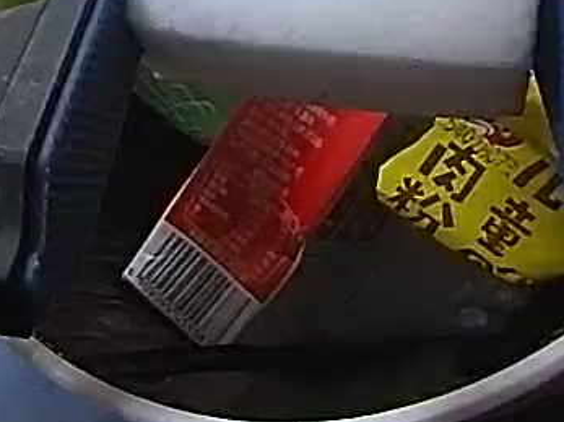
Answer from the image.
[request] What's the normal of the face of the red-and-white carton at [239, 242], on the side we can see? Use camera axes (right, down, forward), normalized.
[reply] [-0.36, -0.18, -0.92]
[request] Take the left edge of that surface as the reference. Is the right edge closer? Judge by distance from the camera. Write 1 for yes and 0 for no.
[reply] 1
